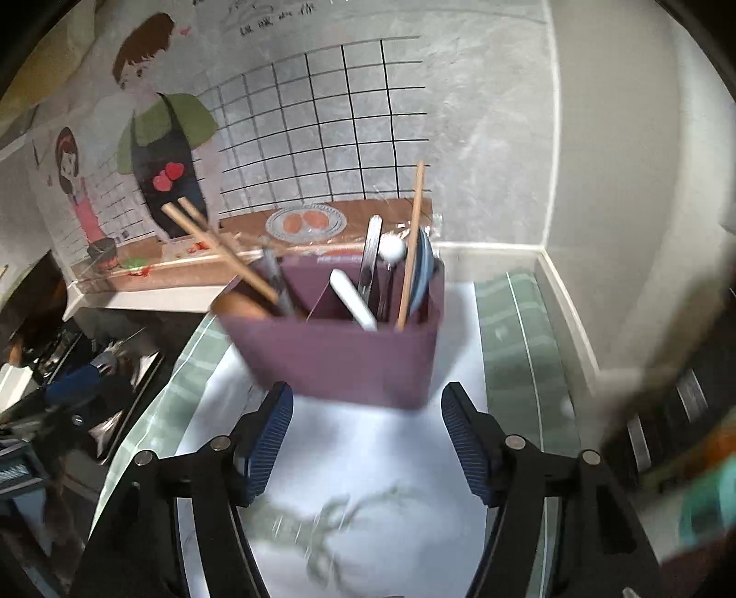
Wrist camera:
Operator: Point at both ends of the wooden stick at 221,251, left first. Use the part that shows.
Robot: 165,203 and 279,298
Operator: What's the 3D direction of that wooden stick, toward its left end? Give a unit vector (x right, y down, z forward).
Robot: [-0.67, -0.60, -0.45]
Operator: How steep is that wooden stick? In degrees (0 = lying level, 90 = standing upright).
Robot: 56°
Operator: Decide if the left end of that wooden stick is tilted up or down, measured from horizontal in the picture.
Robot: up
